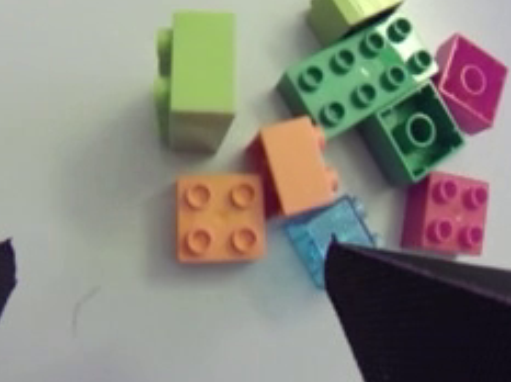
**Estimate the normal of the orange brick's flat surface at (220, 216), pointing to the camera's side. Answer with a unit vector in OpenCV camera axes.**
x=0.14, y=-0.11, z=-0.98

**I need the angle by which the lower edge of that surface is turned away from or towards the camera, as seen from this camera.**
Towards by 3 deg

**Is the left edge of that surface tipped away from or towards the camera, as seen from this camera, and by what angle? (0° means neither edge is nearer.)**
Towards by 4 deg

